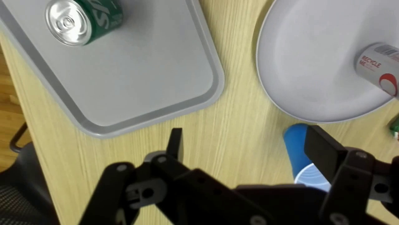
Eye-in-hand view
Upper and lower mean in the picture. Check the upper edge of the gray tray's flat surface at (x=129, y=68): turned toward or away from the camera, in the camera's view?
Toward
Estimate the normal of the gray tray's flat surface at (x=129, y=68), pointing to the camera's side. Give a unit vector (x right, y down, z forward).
(-0.06, 0.49, -0.87)
